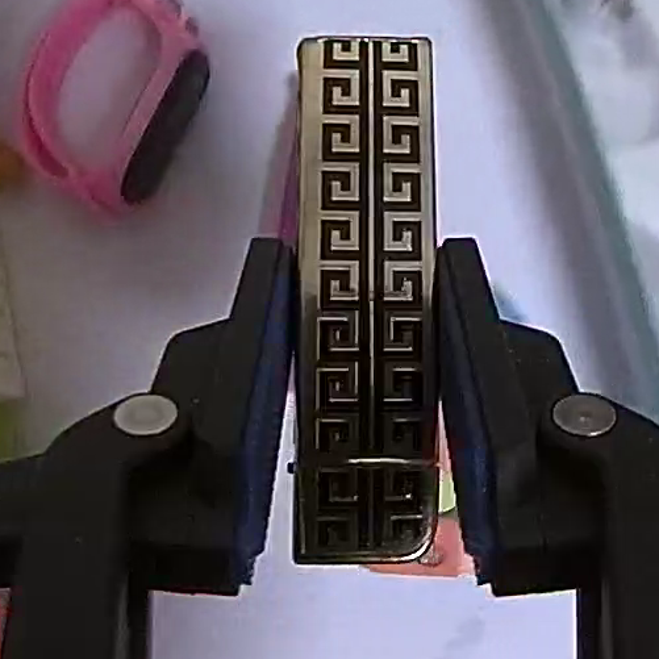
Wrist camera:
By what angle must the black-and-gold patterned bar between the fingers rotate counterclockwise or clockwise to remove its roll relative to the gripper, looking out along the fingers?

Turn it 1° clockwise

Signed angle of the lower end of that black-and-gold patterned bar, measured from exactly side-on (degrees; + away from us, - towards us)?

0

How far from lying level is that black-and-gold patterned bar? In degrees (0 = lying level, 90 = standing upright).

5°

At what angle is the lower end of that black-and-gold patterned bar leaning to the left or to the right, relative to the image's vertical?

1° to the right

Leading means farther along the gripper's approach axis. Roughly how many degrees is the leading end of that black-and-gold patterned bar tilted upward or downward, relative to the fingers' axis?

57° upward

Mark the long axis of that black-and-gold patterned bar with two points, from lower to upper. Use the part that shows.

(373, 567) and (362, 34)

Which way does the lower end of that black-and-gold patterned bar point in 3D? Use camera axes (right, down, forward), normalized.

(0.01, 1.00, 0.03)

